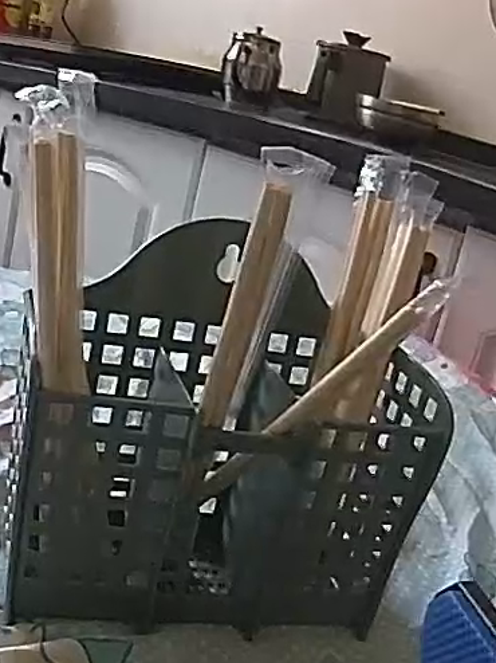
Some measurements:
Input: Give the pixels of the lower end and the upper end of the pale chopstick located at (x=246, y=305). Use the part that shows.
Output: (x=208, y=427) and (x=281, y=182)
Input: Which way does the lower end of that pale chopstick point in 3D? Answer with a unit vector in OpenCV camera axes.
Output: [-0.23, 0.73, 0.64]
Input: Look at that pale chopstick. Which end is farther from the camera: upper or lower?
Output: lower
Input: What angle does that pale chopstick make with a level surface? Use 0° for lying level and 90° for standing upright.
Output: 68°
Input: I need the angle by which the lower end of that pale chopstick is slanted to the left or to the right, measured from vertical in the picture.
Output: left by 17°
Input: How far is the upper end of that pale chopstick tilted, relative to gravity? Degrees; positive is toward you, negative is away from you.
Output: 22
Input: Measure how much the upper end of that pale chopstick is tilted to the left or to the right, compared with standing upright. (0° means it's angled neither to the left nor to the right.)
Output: right by 2°
